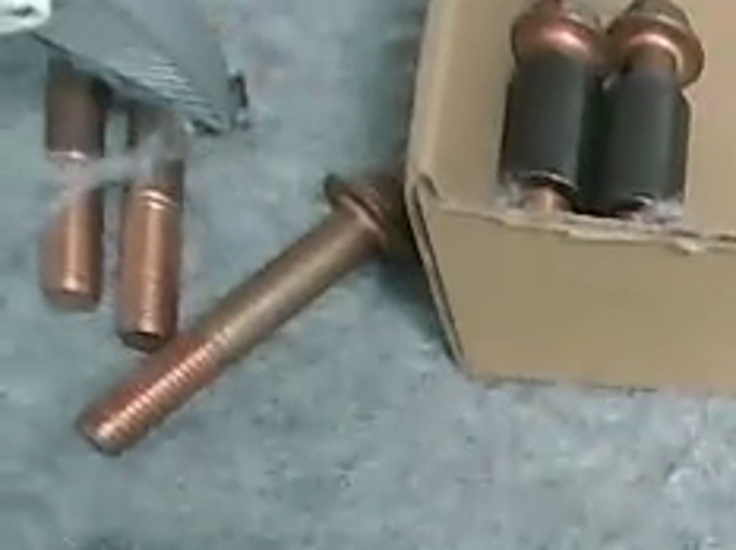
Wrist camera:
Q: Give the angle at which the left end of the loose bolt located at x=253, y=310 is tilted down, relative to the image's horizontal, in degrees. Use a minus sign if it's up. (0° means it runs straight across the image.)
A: 39
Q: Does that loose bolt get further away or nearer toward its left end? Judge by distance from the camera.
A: nearer
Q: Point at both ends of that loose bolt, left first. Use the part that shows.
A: x=91, y=442 and x=410, y=184
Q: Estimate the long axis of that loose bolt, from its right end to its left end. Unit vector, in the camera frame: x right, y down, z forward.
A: [-0.72, 0.63, -0.29]
